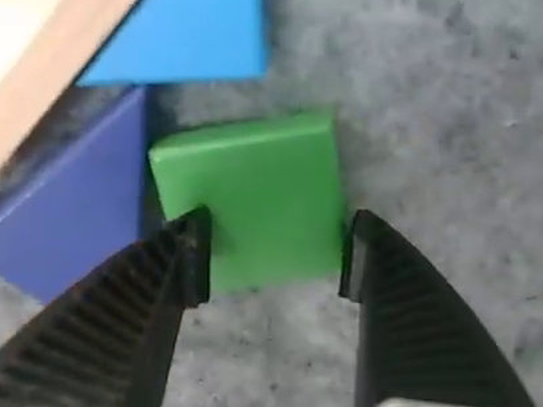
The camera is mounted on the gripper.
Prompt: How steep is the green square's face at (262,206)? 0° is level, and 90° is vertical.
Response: 3°.

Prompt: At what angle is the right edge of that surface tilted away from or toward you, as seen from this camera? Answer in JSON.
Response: {"direction": "away", "degrees": 1}

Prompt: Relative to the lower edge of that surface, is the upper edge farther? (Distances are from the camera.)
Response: No.

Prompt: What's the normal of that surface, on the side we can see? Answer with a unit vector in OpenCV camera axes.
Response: [0.03, 0.55, -0.84]

